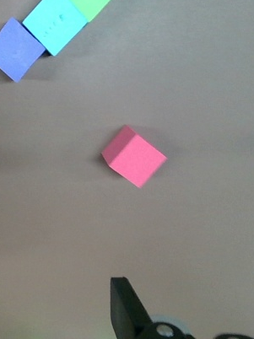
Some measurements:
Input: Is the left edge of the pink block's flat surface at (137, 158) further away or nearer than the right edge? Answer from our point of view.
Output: nearer
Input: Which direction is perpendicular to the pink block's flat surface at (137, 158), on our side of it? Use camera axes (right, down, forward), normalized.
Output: [0.24, 0.33, -0.91]
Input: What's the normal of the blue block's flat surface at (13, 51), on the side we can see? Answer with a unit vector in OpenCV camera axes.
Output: [0.24, 0.35, -0.90]
